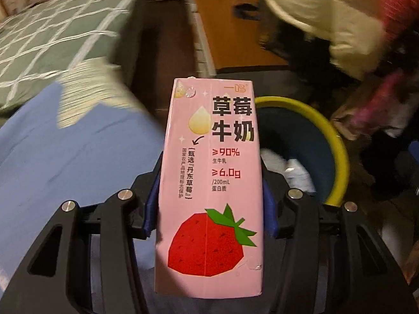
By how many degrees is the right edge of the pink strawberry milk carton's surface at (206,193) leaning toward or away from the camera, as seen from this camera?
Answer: 1° toward the camera.
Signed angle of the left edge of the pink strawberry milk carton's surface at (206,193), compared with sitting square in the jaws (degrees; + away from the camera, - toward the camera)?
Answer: 1
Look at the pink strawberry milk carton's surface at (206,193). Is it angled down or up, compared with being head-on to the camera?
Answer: Up.
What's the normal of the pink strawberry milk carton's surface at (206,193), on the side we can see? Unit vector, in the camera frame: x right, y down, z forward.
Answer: (0.00, -0.37, -0.93)
